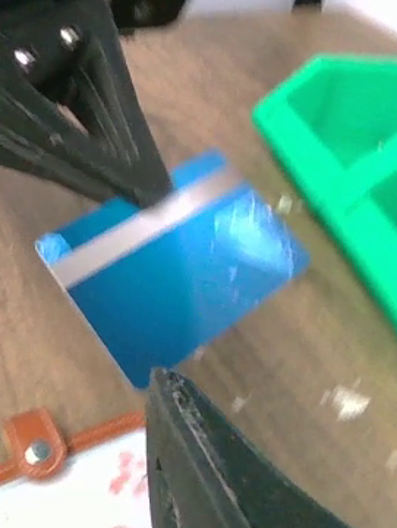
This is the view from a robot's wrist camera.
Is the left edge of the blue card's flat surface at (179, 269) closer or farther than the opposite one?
Closer.
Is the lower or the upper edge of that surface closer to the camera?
Lower.
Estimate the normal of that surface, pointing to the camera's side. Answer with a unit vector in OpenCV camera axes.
[0.45, -0.38, -0.81]
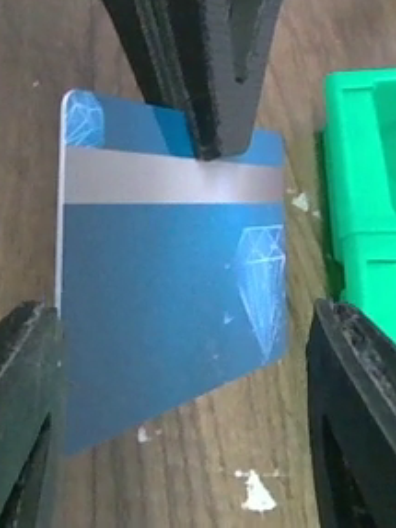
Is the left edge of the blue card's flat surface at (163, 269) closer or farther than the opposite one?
Closer.
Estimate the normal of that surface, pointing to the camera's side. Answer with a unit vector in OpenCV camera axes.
[0.86, 0.06, -0.50]
